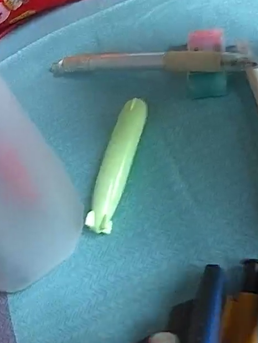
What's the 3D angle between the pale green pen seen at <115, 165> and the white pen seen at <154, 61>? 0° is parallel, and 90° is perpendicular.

82 degrees

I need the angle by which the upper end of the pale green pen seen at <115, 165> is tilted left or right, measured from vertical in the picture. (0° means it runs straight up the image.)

18 degrees right

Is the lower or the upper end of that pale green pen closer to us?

Lower

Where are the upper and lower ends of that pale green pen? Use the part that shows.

<139, 98> and <96, 232>

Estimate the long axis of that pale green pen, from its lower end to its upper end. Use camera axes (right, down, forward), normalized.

x=0.26, y=-0.88, z=0.40

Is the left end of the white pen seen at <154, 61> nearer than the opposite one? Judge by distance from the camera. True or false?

False

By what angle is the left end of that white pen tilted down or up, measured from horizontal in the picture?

0 degrees

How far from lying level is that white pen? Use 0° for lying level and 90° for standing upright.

7 degrees

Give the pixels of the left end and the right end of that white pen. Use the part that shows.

<51, 65> and <257, 64>

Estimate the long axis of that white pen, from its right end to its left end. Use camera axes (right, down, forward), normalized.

x=-0.82, y=-0.14, z=0.56

